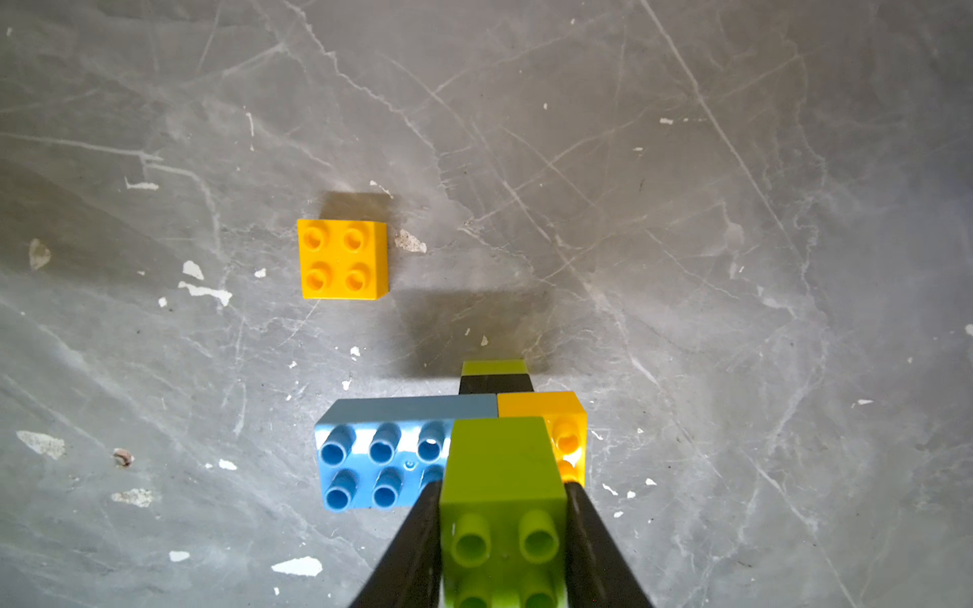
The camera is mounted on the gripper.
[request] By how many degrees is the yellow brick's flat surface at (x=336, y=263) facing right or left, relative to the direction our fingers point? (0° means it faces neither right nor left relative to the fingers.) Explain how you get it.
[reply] Normal (right, down, forward): (0.08, 0.18, -0.98)
Fingers: (0.04, -0.44, 0.89)
Result: 7° right
